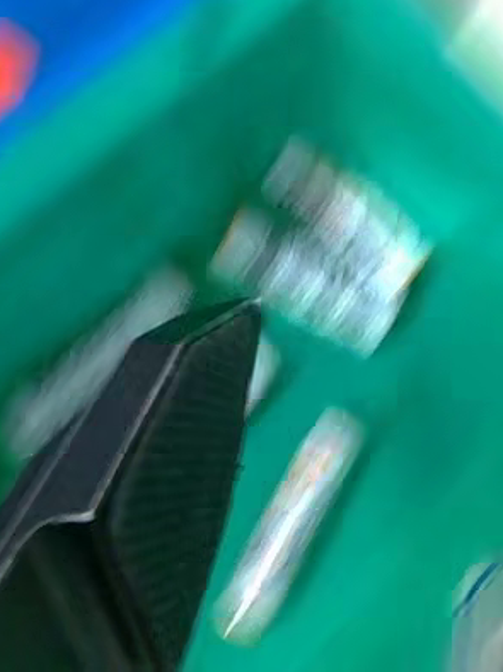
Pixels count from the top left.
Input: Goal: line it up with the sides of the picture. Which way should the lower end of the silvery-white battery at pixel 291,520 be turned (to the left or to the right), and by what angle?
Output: Turn it right by 27°.
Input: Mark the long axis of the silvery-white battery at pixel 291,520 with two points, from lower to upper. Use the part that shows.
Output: 230,642 and 345,412
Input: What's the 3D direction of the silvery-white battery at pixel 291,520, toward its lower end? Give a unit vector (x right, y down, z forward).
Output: x=-0.48, y=0.86, z=-0.16
